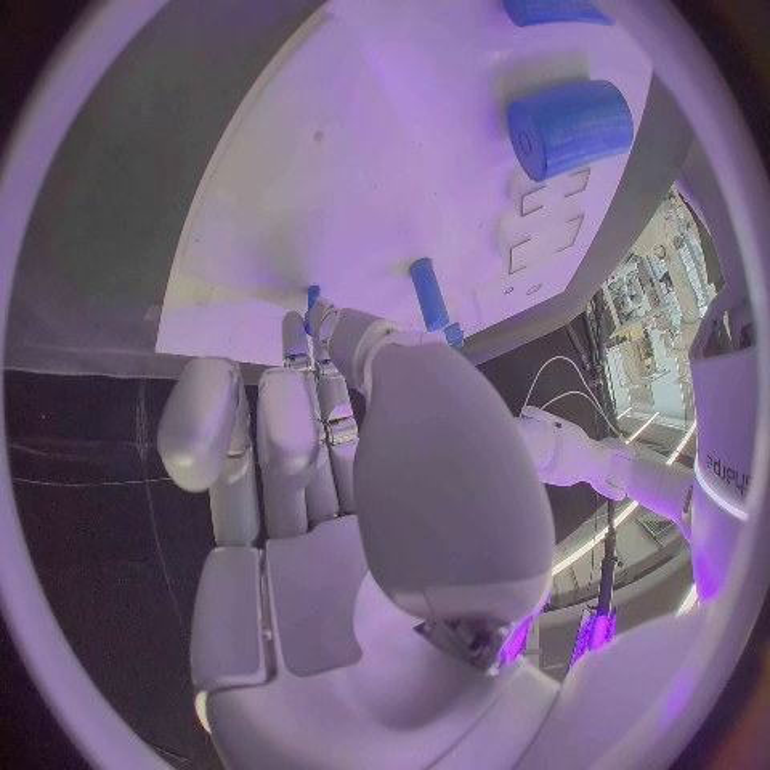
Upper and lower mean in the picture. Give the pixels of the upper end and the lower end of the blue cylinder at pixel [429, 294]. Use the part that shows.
[418, 260] and [440, 328]
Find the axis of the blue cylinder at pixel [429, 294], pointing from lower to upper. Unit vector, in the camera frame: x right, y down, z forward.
[-0.25, -0.94, 0.24]
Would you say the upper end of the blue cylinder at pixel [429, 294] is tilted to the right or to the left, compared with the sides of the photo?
to the left
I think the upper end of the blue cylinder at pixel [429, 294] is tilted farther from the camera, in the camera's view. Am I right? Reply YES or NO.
YES
